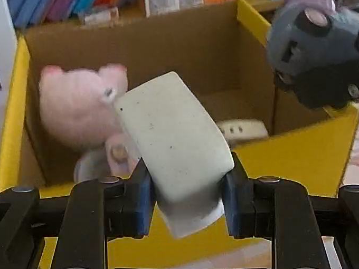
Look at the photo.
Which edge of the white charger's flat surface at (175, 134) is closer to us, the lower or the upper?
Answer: lower
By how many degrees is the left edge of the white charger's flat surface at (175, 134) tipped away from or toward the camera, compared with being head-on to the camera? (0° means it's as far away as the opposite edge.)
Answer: away by 7°
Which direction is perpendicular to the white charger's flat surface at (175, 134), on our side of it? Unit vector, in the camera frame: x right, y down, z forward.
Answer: x=-0.10, y=-0.52, z=-0.85
